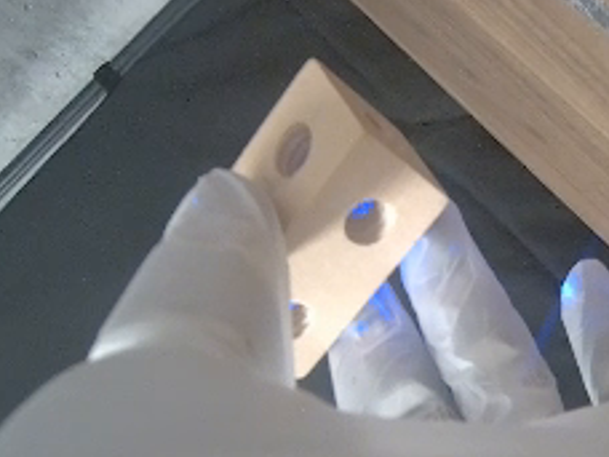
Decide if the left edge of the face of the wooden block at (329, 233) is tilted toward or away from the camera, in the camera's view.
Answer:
Toward.
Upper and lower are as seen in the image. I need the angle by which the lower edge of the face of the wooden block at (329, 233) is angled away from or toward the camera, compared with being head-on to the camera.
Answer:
Away by 25°.
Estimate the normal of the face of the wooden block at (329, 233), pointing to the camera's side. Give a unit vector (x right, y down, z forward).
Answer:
x=0.10, y=0.41, z=-0.91
